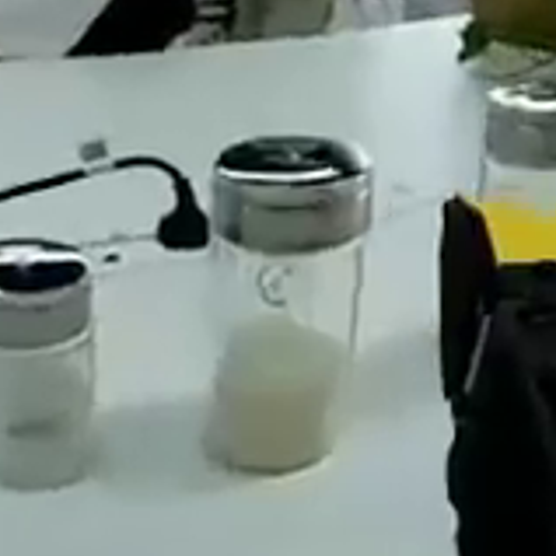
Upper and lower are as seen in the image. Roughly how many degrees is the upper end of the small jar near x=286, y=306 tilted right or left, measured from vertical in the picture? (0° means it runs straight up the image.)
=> 5° right
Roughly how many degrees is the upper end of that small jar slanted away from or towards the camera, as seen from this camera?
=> 31° towards
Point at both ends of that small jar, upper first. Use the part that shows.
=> x=296, y=138 and x=268, y=471
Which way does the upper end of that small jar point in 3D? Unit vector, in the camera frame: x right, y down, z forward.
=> (0.03, -0.89, -0.46)
